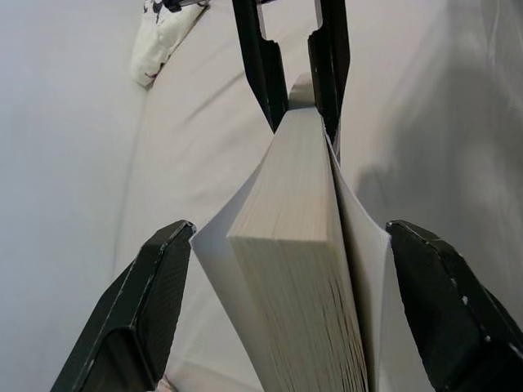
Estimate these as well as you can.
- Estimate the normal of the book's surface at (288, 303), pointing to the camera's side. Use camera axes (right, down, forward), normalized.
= (-0.20, 0.47, -0.86)
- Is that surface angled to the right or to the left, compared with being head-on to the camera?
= left
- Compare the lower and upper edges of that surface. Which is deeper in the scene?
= lower
